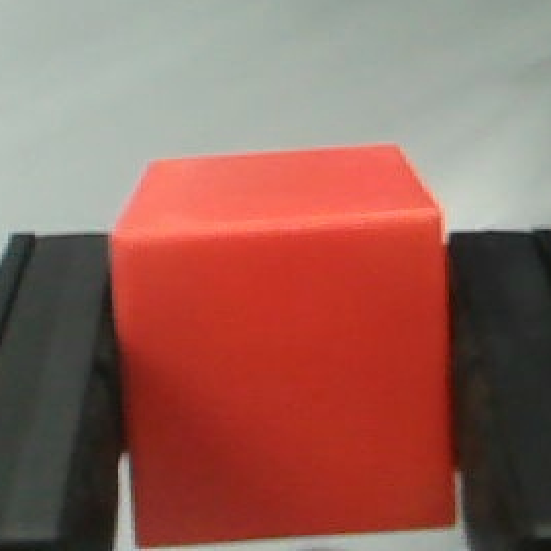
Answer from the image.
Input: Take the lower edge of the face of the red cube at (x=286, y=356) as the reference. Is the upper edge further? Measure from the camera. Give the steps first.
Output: Normal (right, down, forward): x=0.03, y=0.41, z=-0.91
Result: no
